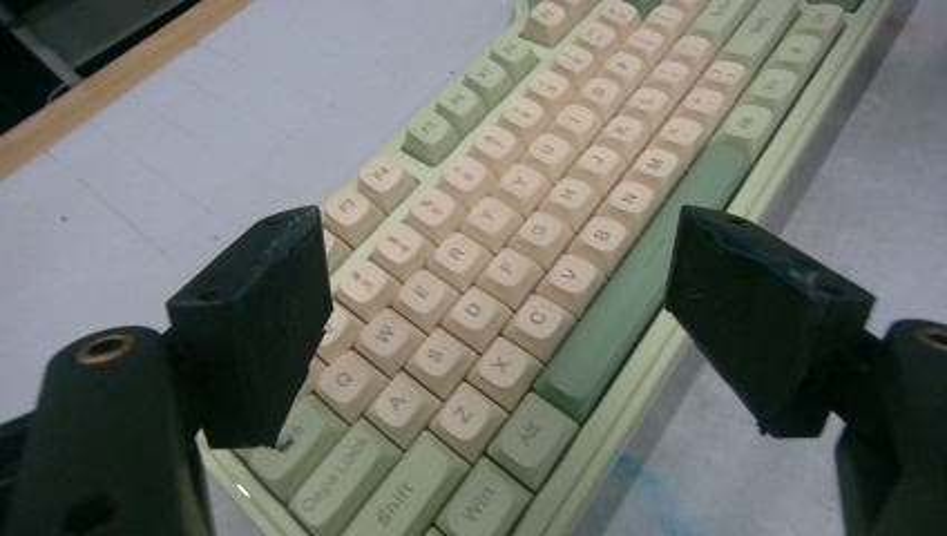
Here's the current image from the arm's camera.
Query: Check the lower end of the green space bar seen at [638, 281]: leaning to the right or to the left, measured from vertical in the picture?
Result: left
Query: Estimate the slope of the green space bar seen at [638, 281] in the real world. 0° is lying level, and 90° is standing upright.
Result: 0 degrees
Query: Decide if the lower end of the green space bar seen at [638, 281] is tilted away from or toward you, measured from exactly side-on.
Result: toward
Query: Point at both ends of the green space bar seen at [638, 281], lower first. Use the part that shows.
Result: [561, 410] and [720, 140]
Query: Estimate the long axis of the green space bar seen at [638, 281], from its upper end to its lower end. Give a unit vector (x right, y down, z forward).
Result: x=-0.57, y=0.75, z=-0.35
